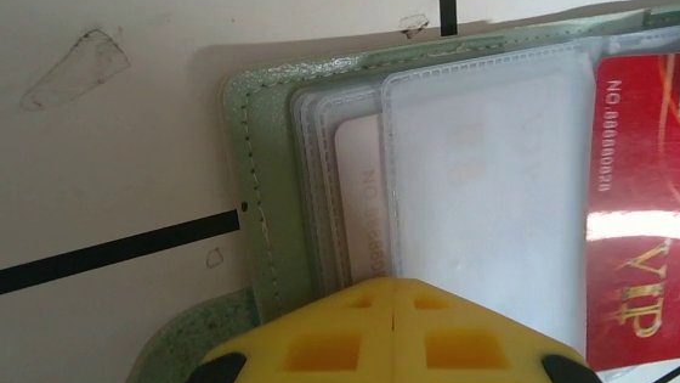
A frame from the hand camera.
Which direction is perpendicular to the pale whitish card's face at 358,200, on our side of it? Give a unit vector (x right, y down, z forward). [0.41, 0.25, -0.88]
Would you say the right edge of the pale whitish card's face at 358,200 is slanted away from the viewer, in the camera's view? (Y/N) Y
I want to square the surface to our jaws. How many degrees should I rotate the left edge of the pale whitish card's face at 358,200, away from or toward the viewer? turn it away from the viewer by 30 degrees
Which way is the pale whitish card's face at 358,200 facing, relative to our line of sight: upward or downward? down
